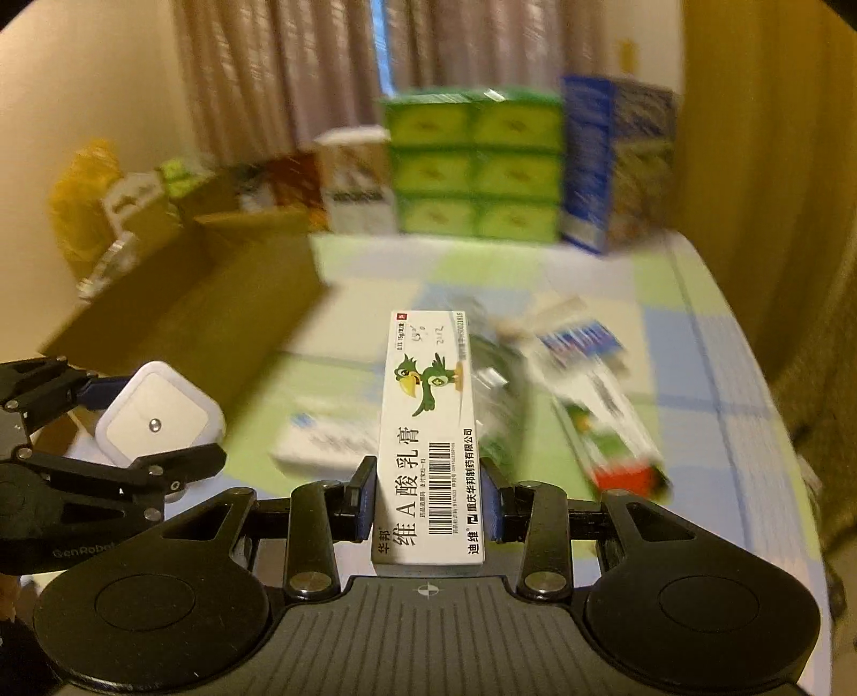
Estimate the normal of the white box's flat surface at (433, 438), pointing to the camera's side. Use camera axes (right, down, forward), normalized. x=-0.01, y=-0.65, z=-0.76
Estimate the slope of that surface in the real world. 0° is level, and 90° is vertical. 11°
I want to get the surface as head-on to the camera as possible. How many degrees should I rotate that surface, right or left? 0°
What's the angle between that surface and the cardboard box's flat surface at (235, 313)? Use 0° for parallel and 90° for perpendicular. 85°
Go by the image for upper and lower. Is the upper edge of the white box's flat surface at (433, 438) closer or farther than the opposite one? Farther
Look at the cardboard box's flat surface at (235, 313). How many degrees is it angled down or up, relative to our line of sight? Down by 5°
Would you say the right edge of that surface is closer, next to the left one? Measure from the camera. No
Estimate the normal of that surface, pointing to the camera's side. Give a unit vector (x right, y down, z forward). x=0.97, y=0.11, z=-0.22
